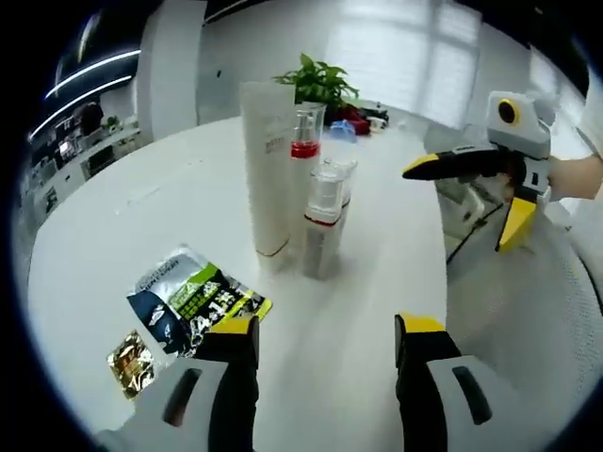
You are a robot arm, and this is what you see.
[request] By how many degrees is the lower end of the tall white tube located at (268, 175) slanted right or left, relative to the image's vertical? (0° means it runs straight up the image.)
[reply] Right by 1 deg
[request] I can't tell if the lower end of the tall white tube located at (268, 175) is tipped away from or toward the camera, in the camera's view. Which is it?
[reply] Away
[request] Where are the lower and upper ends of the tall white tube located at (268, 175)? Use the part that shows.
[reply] (273, 271) and (271, 81)
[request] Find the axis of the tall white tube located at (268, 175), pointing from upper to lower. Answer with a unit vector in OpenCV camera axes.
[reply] x=-0.05, y=0.78, z=0.62
